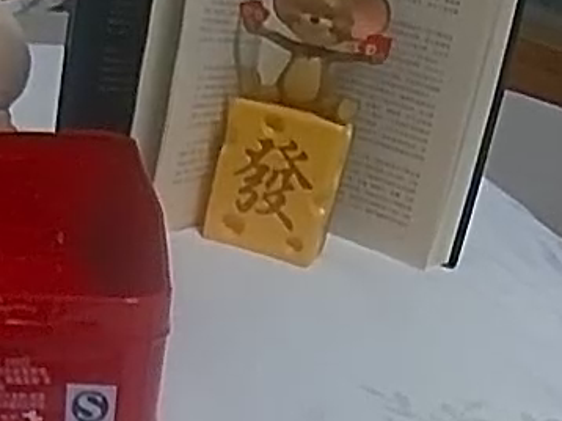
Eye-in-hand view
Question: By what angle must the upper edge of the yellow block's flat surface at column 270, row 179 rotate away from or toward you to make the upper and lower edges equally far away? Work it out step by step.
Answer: Normal (right, down, forward): (-0.20, 0.14, -0.97)
Result: Turn it 6 degrees away from me

